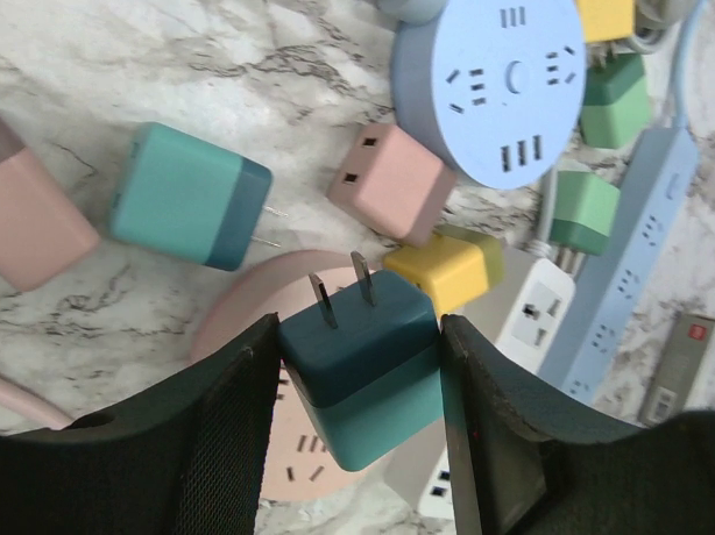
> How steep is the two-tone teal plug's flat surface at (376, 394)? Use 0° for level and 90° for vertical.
13 deg
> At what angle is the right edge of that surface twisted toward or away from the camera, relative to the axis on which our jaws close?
Away by 27 deg
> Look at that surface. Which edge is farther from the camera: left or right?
Right
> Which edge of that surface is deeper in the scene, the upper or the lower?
Lower
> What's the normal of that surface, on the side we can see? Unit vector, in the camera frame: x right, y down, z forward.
x=0.43, y=0.43, z=-0.79
